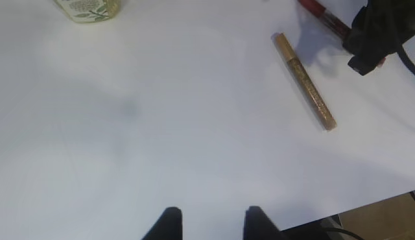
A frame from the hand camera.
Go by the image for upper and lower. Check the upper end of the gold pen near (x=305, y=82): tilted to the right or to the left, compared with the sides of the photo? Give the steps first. Ends: upper (x=277, y=35); lower (x=333, y=128)
Result: left
